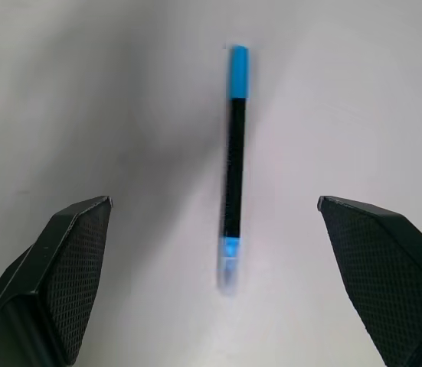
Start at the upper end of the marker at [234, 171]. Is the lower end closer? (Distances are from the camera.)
Yes.

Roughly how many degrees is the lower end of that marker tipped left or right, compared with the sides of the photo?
Left by 3°.

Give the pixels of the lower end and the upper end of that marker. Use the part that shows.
[227, 293] and [240, 46]

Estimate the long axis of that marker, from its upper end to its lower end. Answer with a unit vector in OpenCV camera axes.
[-0.06, 0.99, -0.12]

